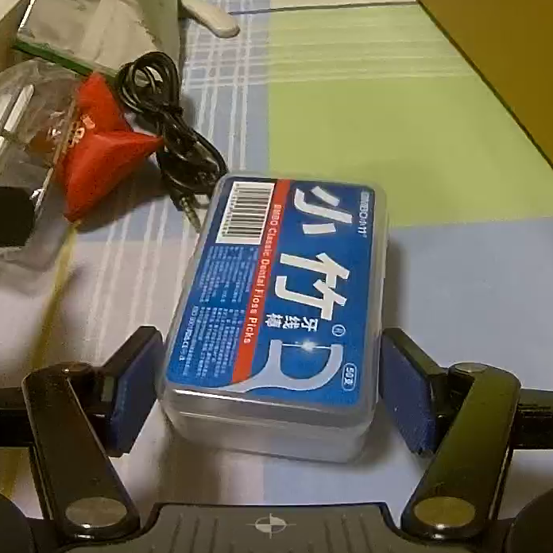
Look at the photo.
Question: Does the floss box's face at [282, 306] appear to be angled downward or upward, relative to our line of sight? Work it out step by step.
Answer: Normal (right, down, forward): [-0.01, -0.60, -0.80]
Result: upward

